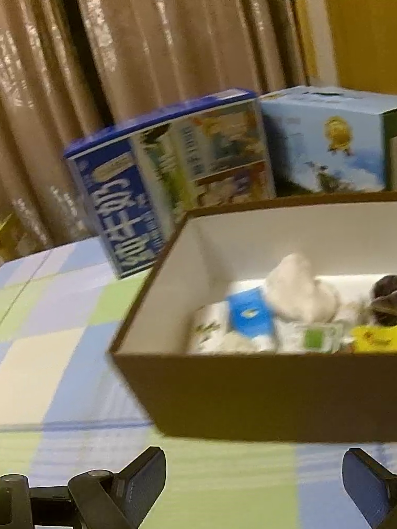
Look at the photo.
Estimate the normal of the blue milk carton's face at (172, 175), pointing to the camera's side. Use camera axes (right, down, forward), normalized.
x=0.21, y=0.48, z=-0.85

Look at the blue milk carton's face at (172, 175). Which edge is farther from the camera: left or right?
right

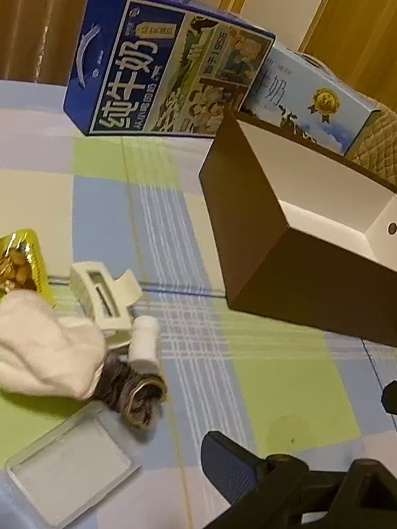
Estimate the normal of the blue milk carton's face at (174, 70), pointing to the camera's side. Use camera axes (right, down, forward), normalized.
x=0.51, y=0.75, z=-0.42

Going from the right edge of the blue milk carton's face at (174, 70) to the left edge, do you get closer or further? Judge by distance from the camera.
closer

